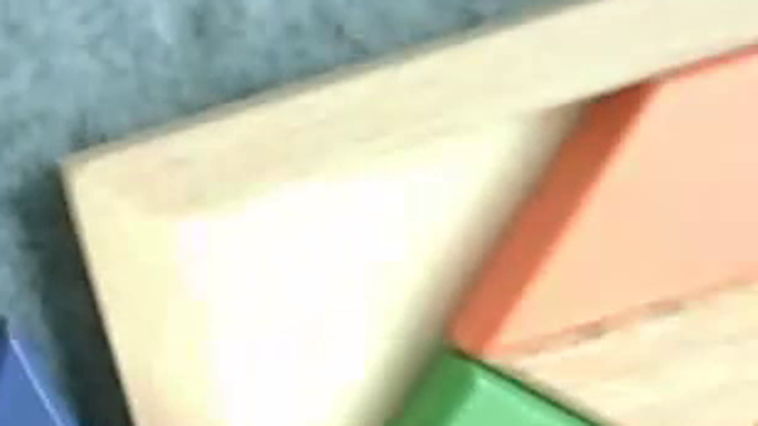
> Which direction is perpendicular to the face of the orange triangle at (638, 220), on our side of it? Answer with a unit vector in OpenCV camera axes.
[0.36, 0.17, -0.92]
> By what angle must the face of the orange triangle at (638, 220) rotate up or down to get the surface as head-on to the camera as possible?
Turn it 13 degrees up
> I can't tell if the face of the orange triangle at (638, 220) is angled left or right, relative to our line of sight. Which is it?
Right
